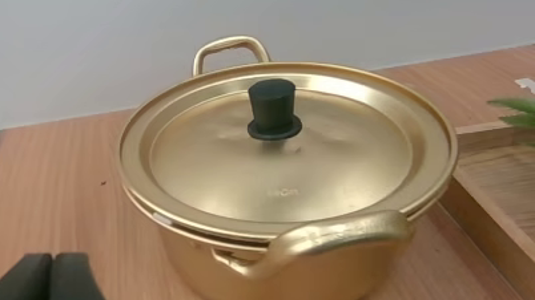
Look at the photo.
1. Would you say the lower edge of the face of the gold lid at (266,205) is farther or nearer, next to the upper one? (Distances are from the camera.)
nearer
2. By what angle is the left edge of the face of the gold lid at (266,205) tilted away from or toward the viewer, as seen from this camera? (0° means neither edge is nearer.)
away by 1°
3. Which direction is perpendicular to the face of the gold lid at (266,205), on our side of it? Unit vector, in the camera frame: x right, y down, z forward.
[-0.02, -0.83, -0.56]
